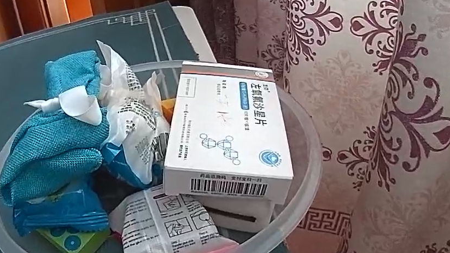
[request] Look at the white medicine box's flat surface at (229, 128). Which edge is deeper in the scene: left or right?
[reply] the right edge
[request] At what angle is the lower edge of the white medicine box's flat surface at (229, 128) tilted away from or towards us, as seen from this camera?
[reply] towards us by 49°
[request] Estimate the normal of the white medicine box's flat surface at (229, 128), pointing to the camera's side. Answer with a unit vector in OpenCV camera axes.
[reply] [0.10, -0.75, -0.65]
